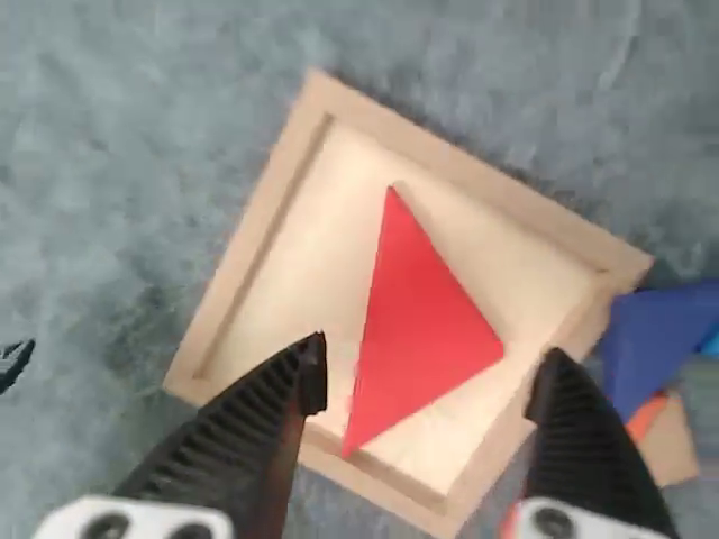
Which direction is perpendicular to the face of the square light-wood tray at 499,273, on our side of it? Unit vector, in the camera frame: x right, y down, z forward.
(-0.14, 0.18, -0.97)
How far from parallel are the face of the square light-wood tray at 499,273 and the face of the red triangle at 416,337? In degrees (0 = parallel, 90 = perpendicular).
2 degrees
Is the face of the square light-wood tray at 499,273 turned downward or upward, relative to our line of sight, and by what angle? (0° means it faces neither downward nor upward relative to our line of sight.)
downward by 11 degrees
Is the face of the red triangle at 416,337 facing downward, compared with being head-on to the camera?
yes
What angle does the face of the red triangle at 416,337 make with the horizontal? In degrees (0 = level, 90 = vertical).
2 degrees
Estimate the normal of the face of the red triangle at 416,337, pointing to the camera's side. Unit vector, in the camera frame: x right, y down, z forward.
(-0.11, 0.19, -0.98)
